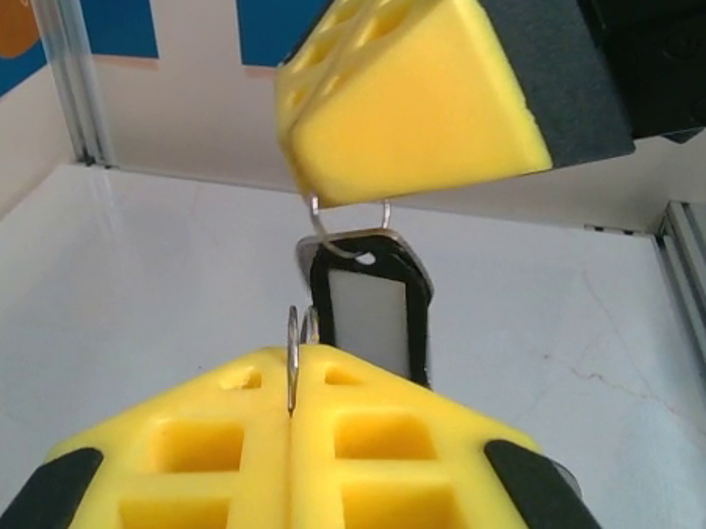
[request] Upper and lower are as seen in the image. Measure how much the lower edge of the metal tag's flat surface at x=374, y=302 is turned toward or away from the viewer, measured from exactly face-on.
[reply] 31° away from the viewer
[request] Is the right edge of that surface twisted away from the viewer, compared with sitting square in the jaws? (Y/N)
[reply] N
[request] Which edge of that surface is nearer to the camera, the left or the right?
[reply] the right edge
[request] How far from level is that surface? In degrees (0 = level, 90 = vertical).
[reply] 76°
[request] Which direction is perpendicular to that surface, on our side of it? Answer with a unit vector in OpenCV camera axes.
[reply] [-0.18, 0.45, -0.87]
